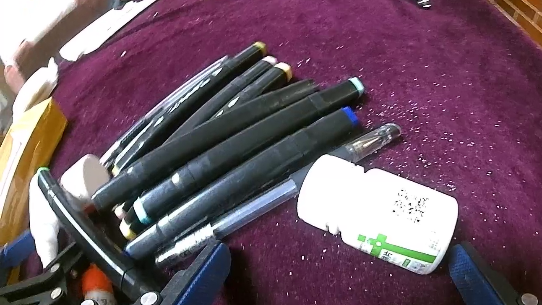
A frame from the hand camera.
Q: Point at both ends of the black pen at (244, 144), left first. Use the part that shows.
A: (135, 216) and (361, 83)
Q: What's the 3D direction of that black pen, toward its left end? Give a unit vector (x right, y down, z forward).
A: [-0.84, 0.49, -0.21]
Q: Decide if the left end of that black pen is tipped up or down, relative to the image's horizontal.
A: down
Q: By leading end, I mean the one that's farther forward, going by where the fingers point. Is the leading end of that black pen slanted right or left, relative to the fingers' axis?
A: right
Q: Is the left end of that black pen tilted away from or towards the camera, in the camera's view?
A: towards
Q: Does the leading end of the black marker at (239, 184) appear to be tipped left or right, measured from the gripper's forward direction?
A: right
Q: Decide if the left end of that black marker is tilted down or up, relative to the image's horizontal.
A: down
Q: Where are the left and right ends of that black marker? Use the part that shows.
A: (128, 257) and (356, 116)
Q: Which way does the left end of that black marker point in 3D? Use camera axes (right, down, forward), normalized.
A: [-0.86, 0.49, -0.13]
